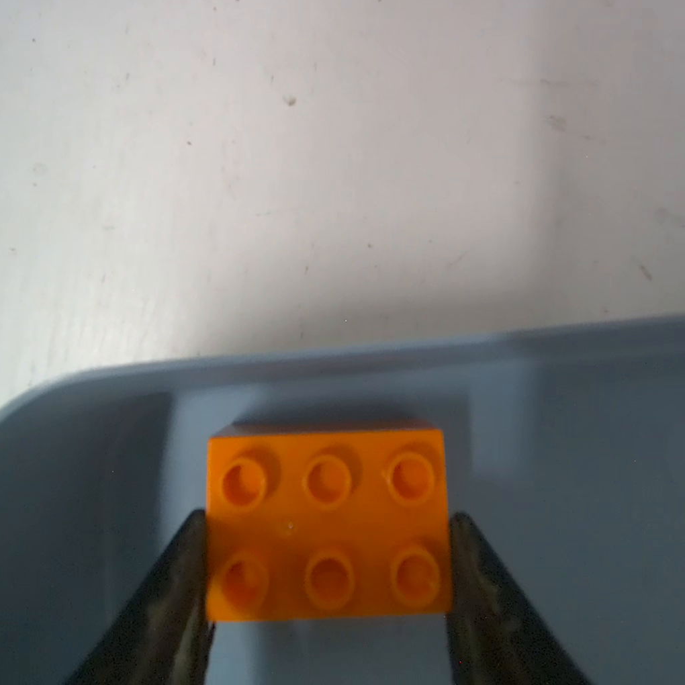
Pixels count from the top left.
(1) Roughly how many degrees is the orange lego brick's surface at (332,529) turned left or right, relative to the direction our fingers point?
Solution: 0°
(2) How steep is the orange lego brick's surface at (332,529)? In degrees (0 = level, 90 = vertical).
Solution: 2°
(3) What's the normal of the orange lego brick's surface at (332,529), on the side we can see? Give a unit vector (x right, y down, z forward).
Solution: x=0.04, y=-0.01, z=-1.00
